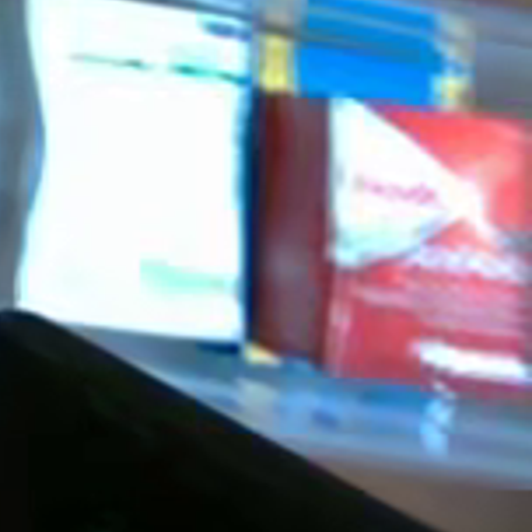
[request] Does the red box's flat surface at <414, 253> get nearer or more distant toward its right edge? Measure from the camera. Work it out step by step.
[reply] Normal (right, down, forward): (0.66, 0.13, -0.74)
Result: more distant
